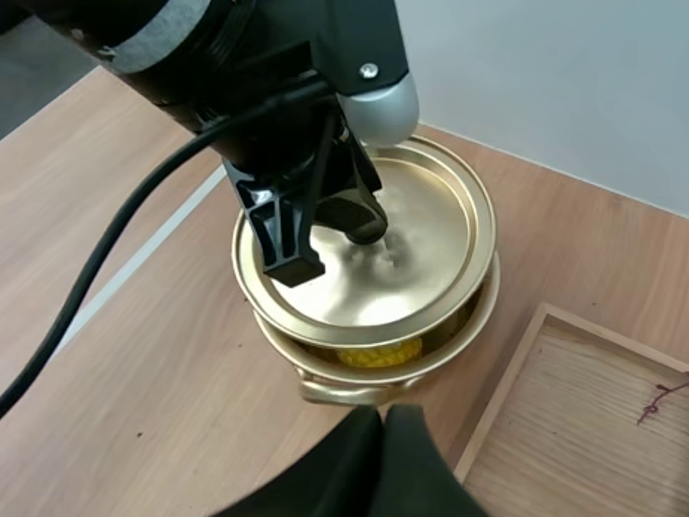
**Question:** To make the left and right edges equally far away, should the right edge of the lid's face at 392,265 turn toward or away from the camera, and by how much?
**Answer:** turn it away from the camera by 6 deg

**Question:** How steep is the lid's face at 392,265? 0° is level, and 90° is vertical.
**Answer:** 1 deg

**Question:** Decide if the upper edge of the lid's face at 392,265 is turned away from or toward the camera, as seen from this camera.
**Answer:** away from the camera

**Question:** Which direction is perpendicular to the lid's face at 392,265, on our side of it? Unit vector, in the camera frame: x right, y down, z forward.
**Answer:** (-0.15, -0.59, -0.79)

